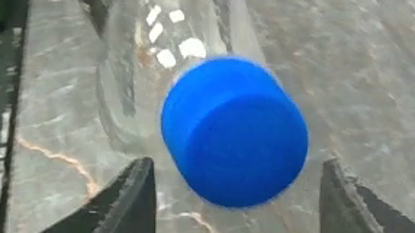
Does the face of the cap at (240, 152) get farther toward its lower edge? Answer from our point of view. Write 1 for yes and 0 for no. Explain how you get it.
Normal (right, down, forward): (0.22, 0.33, -0.92)
Result: 1
